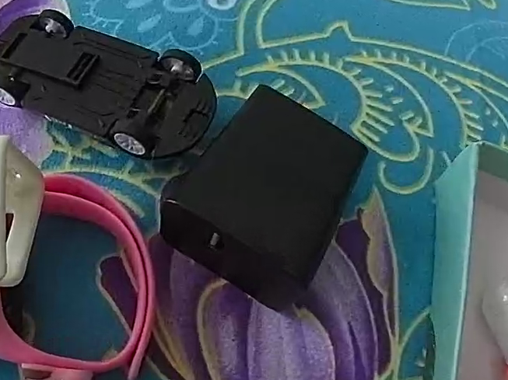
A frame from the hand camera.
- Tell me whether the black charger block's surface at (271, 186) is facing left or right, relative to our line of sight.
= right
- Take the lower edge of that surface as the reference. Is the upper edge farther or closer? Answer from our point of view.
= farther
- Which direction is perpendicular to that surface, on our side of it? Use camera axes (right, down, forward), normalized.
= x=0.23, y=-0.45, z=-0.86
